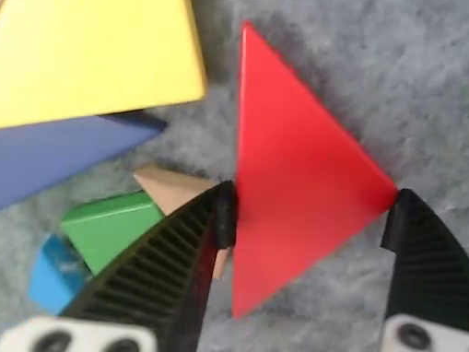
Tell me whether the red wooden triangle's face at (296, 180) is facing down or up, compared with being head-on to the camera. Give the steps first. Normal (right, down, forward): [-0.05, 0.57, -0.82]
Result: Down.
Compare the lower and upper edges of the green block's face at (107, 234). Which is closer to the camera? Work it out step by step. Normal (right, down, forward): [-0.09, 0.58, -0.81]
Result: Upper.
